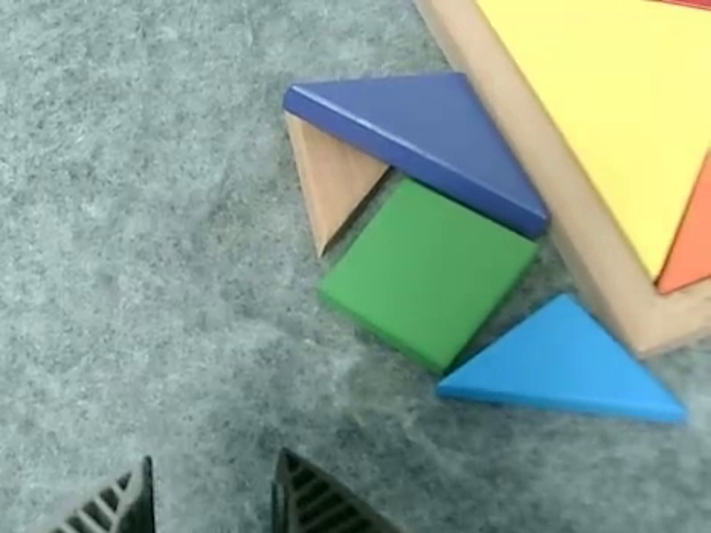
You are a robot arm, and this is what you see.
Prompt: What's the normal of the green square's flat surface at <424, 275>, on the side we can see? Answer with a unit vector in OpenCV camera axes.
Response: [0.01, -0.39, -0.92]

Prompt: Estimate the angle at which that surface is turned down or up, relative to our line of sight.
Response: Up by 22 degrees.

